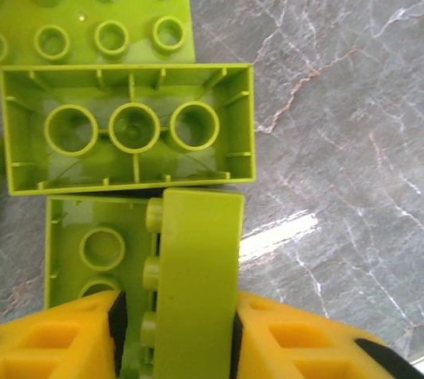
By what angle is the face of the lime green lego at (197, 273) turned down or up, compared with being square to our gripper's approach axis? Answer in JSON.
{"direction": "up", "degrees": 21}
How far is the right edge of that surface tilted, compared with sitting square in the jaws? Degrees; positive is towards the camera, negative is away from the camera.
5
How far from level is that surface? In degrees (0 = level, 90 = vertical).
13 degrees
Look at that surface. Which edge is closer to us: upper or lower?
upper
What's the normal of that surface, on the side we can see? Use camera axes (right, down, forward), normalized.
(0.03, 0.07, -1.00)
